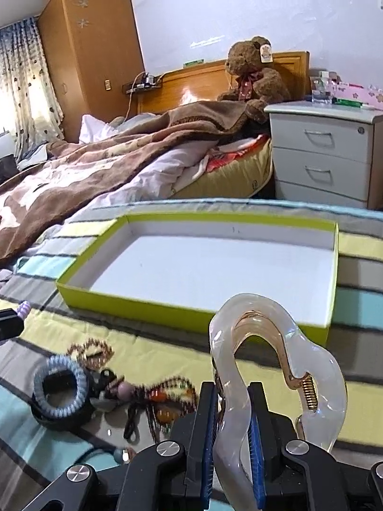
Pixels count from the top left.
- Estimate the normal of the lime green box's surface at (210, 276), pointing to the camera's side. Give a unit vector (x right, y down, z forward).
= [-0.20, -0.81, -0.55]
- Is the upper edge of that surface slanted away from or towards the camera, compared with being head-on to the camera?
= Away.
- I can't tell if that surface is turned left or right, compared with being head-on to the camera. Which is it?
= Left.
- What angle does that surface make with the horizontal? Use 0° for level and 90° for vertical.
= 1°.
